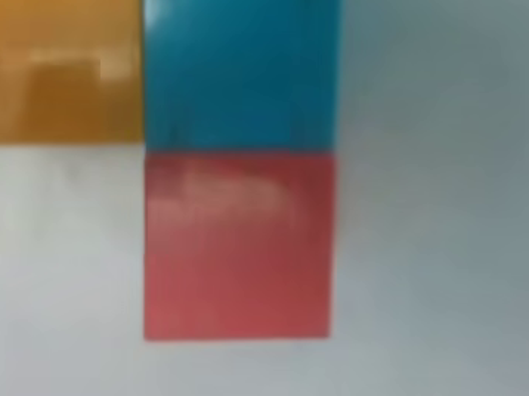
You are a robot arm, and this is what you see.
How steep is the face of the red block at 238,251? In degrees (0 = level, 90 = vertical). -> 1 degree
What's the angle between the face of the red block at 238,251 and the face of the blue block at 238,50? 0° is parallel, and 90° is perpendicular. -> 3 degrees
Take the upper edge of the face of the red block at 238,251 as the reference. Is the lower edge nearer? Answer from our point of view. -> no
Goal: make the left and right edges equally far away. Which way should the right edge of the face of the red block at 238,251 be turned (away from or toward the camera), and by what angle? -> turn it toward the camera by 1 degree
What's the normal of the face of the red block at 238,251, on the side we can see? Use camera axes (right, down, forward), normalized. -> x=0.04, y=0.32, z=-0.95
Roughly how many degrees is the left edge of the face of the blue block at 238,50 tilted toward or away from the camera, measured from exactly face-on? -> toward by 2 degrees
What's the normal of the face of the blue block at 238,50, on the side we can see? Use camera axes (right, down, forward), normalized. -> x=0.06, y=0.27, z=-0.96
